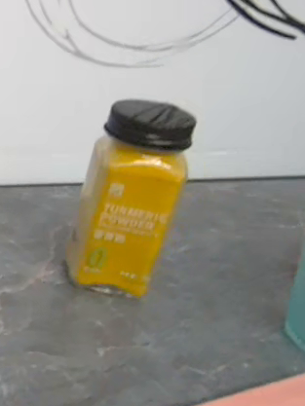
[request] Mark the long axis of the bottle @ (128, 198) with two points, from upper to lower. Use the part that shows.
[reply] (155, 101) and (102, 292)
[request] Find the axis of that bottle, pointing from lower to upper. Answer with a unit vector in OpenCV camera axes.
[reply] (0.24, -0.90, -0.37)
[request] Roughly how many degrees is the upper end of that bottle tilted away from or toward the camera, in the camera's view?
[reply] toward by 22 deg
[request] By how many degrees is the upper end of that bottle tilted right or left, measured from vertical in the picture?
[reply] right by 16 deg
